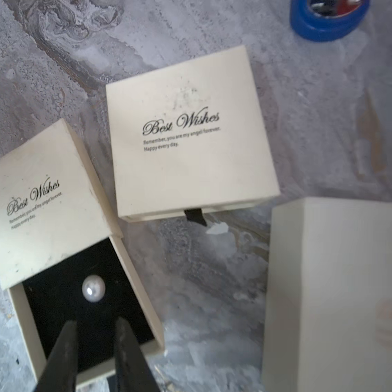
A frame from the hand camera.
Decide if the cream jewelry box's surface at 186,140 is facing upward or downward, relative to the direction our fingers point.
Up
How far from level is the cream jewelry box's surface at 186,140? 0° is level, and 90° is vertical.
0°
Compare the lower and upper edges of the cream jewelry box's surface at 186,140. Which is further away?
Upper
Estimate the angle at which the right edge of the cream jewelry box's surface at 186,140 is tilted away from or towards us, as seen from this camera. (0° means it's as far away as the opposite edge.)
Away by 3°
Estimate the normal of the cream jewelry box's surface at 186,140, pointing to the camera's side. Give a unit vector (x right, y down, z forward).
(0.10, -0.21, -0.97)
